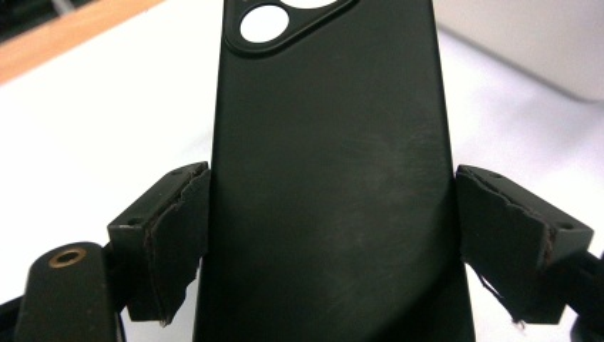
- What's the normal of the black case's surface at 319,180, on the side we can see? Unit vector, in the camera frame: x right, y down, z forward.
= [-0.04, -0.25, -0.97]
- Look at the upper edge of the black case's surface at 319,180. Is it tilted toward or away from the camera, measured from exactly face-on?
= Away from the camera
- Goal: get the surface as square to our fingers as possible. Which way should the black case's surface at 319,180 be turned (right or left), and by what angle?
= Turn it 3° right
